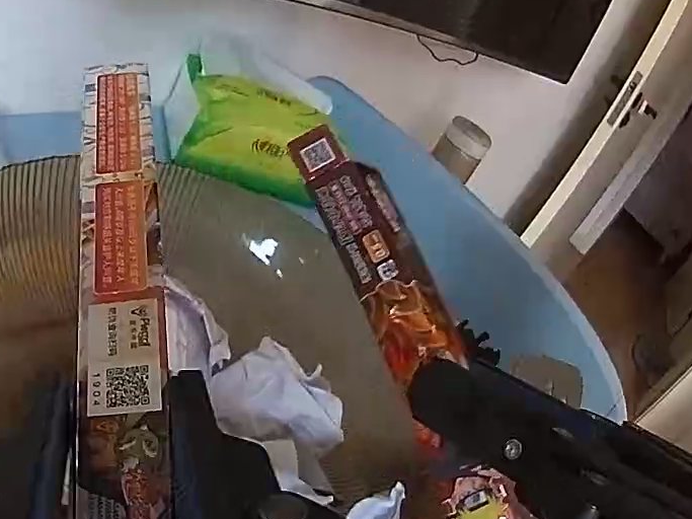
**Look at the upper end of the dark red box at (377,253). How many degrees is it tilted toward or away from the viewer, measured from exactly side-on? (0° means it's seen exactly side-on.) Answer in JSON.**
{"direction": "away", "degrees": 20}

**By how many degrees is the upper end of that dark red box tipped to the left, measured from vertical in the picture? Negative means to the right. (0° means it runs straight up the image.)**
27

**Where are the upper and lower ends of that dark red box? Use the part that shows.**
(309,130) and (437,380)

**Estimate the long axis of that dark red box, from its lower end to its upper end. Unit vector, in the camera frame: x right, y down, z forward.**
[-0.43, -0.84, 0.34]

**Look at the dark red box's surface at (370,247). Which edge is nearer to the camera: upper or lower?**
lower

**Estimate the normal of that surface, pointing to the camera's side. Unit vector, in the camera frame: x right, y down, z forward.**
[-0.21, -0.28, -0.94]

